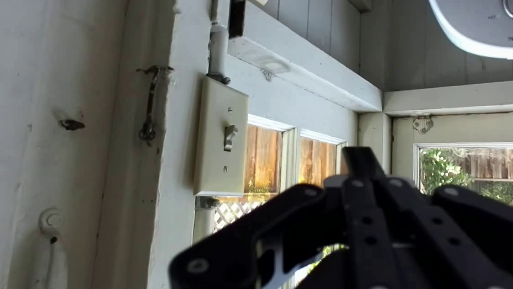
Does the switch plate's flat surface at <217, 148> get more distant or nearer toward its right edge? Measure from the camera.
more distant
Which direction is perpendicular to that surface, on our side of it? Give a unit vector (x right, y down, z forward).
x=0.78, y=-0.03, z=-0.62
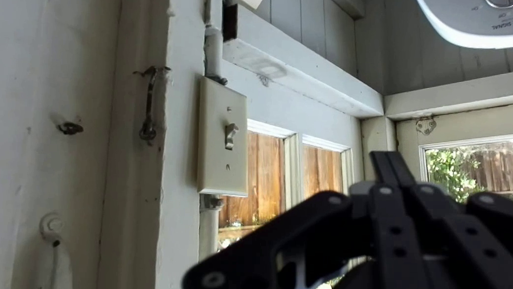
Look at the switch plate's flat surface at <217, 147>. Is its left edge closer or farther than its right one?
closer
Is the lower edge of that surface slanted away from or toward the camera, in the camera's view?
toward the camera
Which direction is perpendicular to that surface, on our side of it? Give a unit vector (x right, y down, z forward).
x=0.79, y=-0.14, z=-0.59
